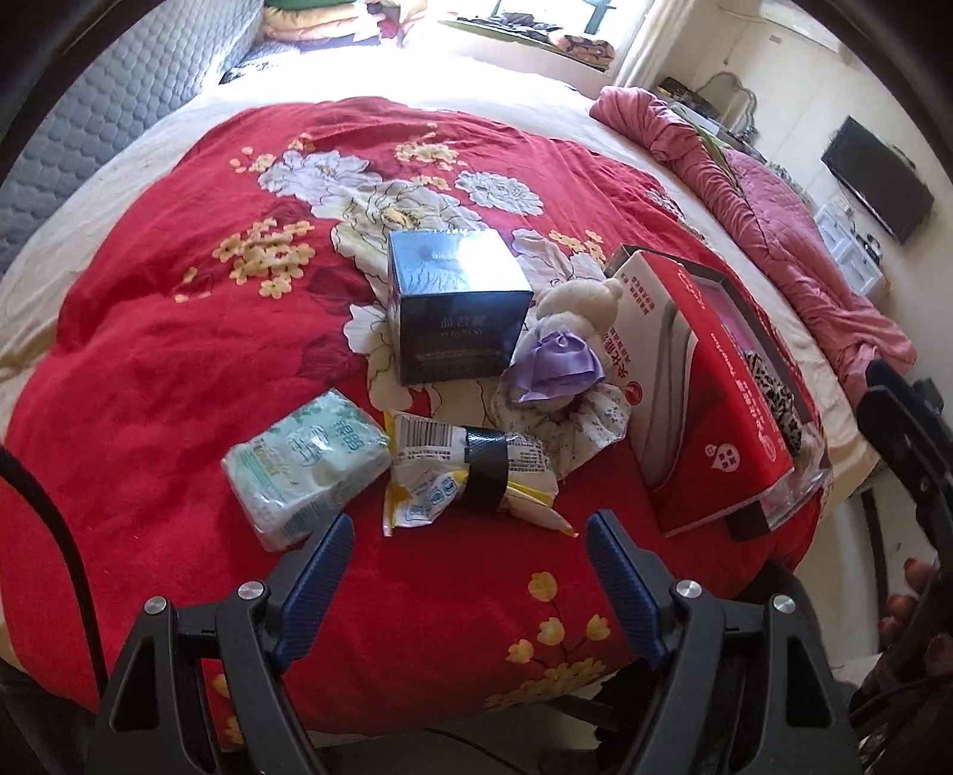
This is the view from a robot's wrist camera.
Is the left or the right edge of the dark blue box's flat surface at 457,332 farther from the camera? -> the right edge
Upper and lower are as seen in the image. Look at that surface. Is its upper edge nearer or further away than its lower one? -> nearer
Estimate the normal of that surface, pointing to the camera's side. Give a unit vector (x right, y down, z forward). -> x=0.27, y=0.75, z=-0.60
